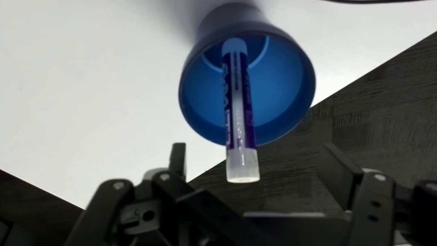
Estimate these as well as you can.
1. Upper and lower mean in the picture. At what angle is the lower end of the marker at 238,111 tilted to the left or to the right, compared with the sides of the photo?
4 degrees right
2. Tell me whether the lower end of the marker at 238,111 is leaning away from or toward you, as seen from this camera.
toward
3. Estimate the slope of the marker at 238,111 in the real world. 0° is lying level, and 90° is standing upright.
62 degrees
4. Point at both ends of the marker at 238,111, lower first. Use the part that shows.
242,182 and 233,38
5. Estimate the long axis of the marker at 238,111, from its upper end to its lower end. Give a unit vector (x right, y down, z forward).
(0.03, 0.92, -0.39)
